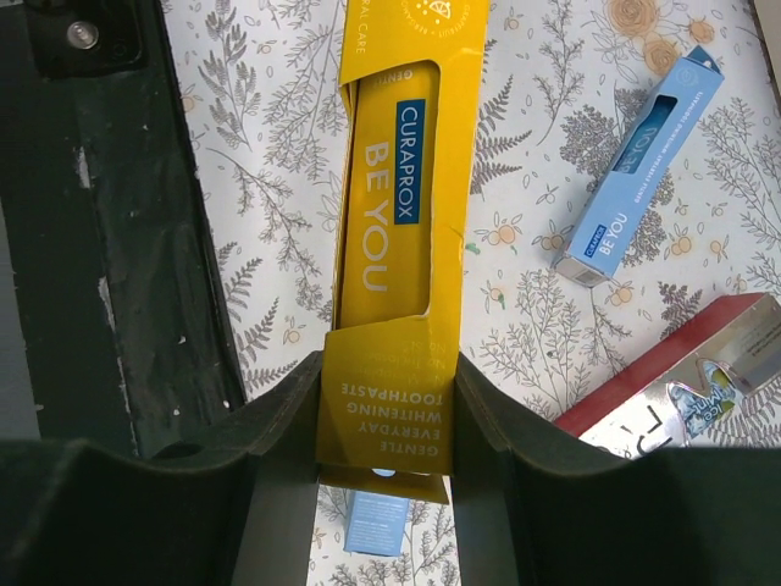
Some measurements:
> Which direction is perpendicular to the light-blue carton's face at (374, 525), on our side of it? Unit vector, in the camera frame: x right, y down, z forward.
x=0.09, y=-0.08, z=-0.99
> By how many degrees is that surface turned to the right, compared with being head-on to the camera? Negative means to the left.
4
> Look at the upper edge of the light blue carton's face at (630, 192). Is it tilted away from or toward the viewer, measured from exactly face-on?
Away.
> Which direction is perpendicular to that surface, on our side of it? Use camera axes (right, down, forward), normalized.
x=-0.04, y=-0.14, z=-0.99
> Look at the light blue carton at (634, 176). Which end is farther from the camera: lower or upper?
Upper.
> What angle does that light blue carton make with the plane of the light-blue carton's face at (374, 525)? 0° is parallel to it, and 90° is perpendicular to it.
2°.
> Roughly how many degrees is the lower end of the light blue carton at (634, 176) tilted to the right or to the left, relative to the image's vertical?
28° left.
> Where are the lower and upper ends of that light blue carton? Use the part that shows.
(577, 282) and (704, 49)
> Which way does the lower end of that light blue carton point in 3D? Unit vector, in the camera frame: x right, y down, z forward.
x=-0.52, y=0.84, z=-0.15
